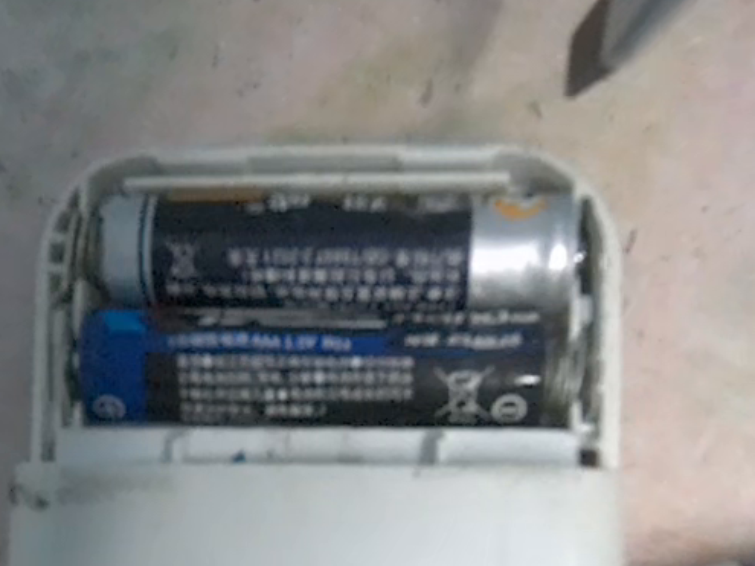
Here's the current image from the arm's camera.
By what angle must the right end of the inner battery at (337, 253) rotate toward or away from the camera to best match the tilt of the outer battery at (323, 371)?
0°
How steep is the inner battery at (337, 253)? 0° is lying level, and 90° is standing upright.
4°
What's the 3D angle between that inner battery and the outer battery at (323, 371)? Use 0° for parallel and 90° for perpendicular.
0°
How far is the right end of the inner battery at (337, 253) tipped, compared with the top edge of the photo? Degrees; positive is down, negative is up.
0
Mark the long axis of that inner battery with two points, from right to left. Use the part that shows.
(582, 254) and (97, 253)
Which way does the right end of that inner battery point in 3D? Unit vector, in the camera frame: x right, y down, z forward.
[1.00, 0.01, 0.01]
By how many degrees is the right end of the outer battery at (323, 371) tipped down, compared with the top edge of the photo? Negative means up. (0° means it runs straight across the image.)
1
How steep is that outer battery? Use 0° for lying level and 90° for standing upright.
4°
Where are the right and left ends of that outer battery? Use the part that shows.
(572, 375) and (77, 369)
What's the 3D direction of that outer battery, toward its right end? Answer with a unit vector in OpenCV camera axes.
[1.00, 0.02, 0.01]
